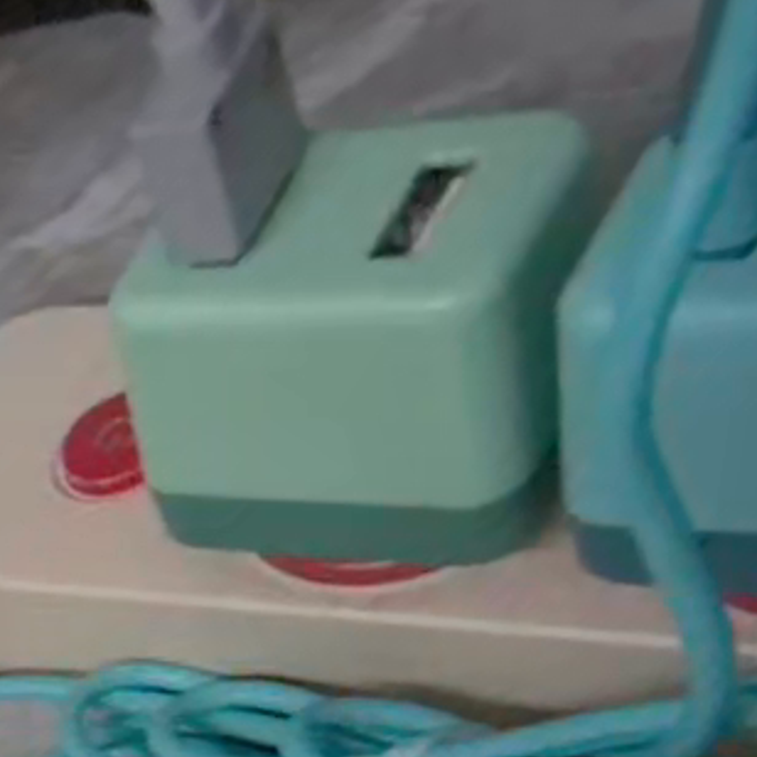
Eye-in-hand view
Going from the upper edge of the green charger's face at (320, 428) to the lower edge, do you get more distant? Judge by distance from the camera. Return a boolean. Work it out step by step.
Normal (right, down, forward): (-0.31, 0.72, -0.62)
Result: True
